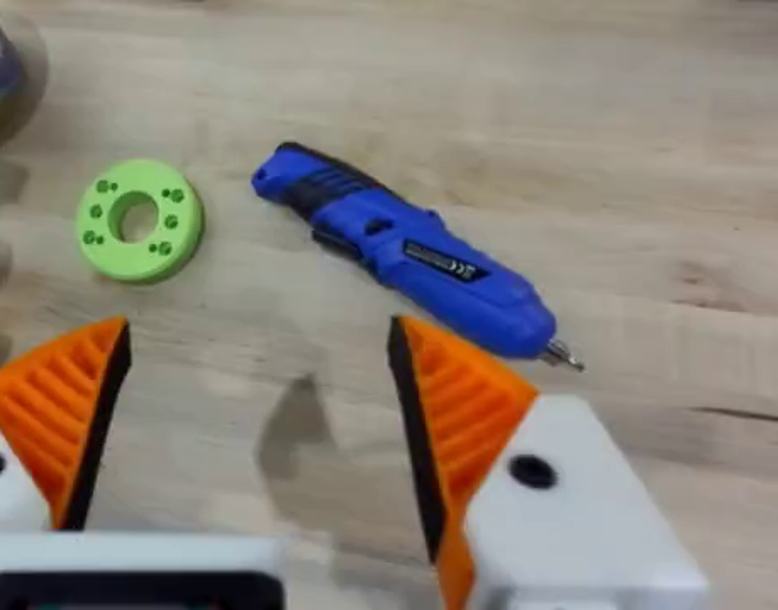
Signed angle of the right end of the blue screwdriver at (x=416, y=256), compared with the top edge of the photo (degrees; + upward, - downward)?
-35
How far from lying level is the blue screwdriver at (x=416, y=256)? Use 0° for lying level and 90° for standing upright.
2°
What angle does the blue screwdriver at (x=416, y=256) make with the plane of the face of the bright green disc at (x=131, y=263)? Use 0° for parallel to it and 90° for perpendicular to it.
2°
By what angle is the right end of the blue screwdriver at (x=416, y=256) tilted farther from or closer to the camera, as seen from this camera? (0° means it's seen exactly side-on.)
10° closer to the camera
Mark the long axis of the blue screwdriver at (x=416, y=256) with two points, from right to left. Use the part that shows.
(x=581, y=370) and (x=268, y=153)
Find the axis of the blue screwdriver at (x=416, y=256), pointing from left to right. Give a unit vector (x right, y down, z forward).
[0.79, 0.60, -0.15]
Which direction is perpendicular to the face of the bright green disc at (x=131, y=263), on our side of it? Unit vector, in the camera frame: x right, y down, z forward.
[0.01, -0.19, -0.98]
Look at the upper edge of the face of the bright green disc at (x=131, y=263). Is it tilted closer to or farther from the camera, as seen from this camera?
farther from the camera
